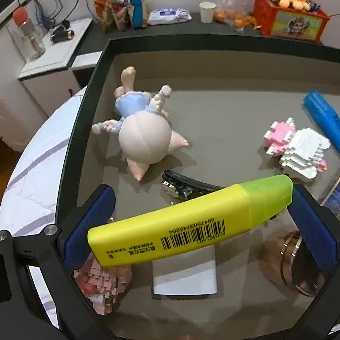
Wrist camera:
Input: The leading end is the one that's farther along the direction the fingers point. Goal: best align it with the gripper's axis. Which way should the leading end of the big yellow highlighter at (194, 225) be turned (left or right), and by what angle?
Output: turn it left by 73 deg
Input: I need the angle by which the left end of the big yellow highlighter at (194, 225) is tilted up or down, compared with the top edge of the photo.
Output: down by 17 deg
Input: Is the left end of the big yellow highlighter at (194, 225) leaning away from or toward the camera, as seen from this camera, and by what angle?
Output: toward by 6 deg
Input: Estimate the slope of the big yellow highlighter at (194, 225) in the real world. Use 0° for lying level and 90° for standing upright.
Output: 3 deg
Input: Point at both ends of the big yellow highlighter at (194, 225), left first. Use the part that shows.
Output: (90, 249) and (293, 185)
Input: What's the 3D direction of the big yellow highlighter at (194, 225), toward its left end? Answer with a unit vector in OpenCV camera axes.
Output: x=-0.96, y=0.27, z=-0.05
